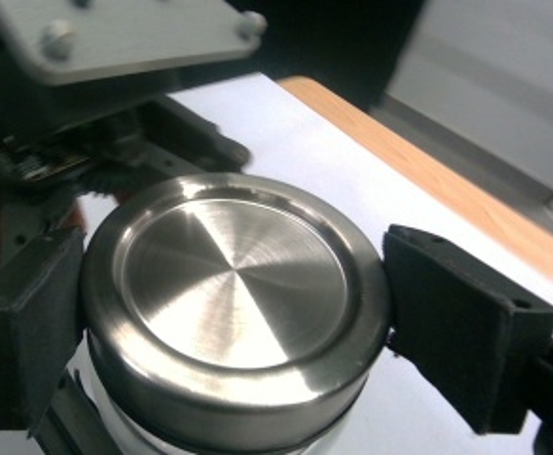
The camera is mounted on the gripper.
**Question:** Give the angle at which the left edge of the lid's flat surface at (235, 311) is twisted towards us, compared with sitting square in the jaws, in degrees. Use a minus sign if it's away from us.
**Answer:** 3

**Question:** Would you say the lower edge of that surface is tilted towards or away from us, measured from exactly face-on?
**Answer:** Towards

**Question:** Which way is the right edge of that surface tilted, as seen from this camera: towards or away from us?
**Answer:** Away

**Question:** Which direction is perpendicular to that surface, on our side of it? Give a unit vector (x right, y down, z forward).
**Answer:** (0.21, -0.65, -0.73)

